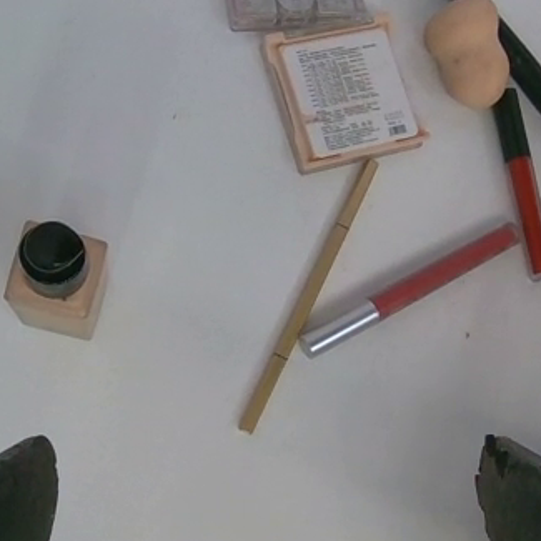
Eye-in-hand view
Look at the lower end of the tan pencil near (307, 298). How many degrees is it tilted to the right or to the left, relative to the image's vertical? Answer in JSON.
{"direction": "left", "degrees": 26}
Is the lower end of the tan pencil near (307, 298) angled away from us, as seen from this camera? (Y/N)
N
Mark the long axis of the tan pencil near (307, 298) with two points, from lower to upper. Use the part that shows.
(244, 431) and (373, 159)
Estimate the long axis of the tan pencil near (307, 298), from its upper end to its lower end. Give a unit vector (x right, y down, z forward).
(-0.42, 0.85, -0.30)
